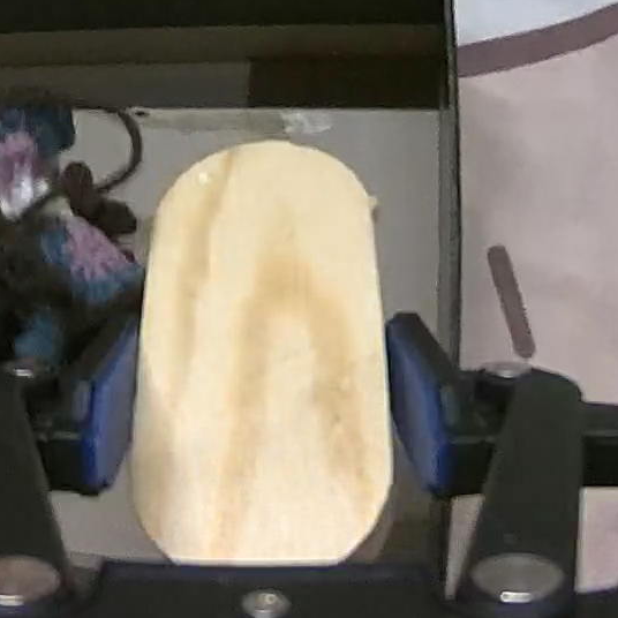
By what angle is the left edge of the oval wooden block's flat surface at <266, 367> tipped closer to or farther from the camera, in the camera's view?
farther from the camera by 3°

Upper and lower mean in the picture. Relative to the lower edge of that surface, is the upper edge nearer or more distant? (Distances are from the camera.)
more distant

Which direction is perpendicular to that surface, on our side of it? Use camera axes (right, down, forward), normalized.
x=0.00, y=-0.54, z=-0.84

